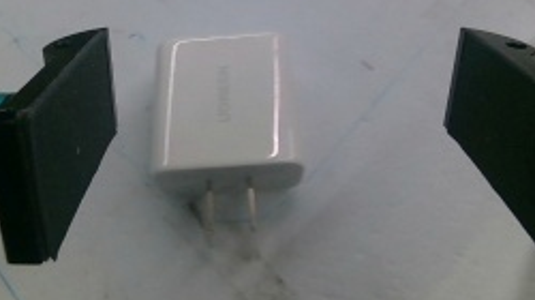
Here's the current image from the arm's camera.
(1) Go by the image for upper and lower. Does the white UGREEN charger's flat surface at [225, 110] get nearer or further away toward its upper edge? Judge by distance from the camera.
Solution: further away
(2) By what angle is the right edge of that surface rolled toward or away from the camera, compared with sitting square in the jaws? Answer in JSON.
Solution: {"direction": "toward", "degrees": 4}
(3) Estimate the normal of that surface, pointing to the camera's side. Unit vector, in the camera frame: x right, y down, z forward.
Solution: x=-0.01, y=-0.37, z=-0.93
